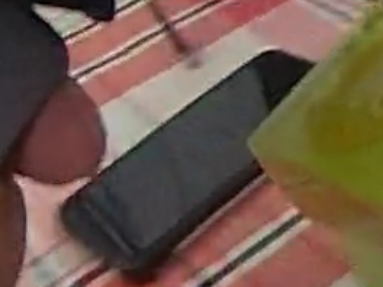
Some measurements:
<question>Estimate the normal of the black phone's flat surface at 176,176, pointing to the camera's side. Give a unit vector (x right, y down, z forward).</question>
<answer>(-0.35, -0.80, -0.49)</answer>
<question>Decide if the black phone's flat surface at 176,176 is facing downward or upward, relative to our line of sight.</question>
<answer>Up.</answer>
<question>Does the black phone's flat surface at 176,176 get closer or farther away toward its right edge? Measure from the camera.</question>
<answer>Closer.</answer>
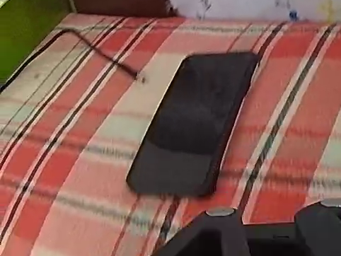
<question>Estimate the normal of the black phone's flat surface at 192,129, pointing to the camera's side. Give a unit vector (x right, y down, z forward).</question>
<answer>(-0.40, -0.69, -0.60)</answer>
